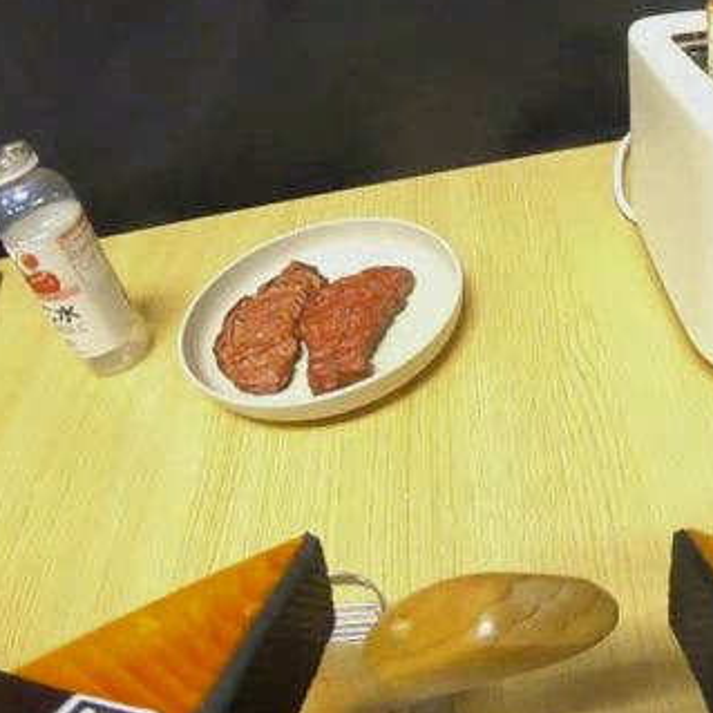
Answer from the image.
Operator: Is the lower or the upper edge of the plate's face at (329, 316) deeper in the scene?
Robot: Upper
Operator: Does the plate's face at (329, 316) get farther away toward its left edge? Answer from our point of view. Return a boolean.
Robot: True
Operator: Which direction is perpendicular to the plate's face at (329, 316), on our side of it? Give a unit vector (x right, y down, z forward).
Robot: [-0.28, -0.65, -0.71]
